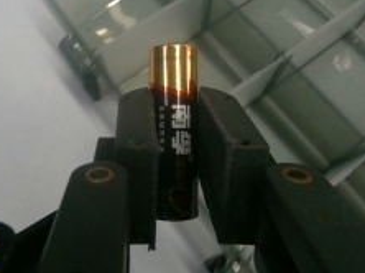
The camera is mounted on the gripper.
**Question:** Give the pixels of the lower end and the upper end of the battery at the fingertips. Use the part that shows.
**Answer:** 178,219 and 175,44

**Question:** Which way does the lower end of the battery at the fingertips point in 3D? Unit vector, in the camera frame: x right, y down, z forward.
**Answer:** [0.01, 1.00, 0.02]

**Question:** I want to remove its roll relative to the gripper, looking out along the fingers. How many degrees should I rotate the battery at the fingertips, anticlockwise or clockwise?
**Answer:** Turn it 1° clockwise.

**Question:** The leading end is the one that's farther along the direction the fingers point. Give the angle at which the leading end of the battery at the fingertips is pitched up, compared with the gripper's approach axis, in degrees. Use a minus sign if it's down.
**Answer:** 68

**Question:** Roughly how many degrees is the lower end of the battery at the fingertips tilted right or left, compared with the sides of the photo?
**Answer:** 1° right.

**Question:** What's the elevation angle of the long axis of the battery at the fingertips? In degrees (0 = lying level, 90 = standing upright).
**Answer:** 16°.

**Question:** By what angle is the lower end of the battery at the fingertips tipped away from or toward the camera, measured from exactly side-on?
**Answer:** 0°.

